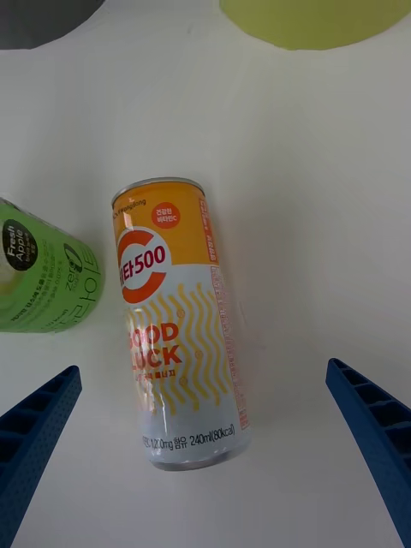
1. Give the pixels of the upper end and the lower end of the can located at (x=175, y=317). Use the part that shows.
(x=152, y=179) and (x=200, y=467)
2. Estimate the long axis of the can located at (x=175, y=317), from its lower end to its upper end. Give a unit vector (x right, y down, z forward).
x=-0.18, y=-0.96, z=0.21
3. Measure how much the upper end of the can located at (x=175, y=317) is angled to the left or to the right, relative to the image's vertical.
left by 9 degrees
